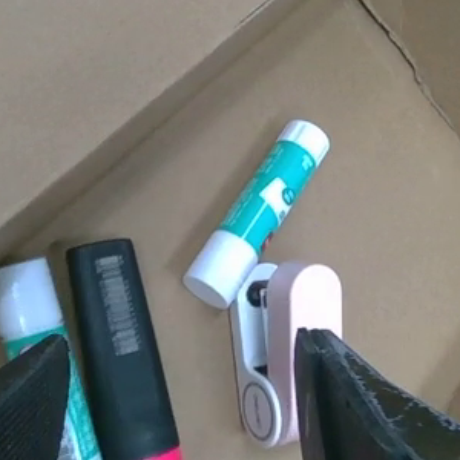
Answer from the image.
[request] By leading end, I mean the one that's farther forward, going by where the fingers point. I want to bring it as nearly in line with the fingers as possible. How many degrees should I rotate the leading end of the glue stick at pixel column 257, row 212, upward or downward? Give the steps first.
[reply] Ends: upper column 314, row 124; lower column 201, row 299
Axis, lower to upper (right, down, forward): x=0.51, y=-0.78, z=0.38
Fingers: x=0.00, y=-0.74, z=0.67
Result: turn it down by 17°
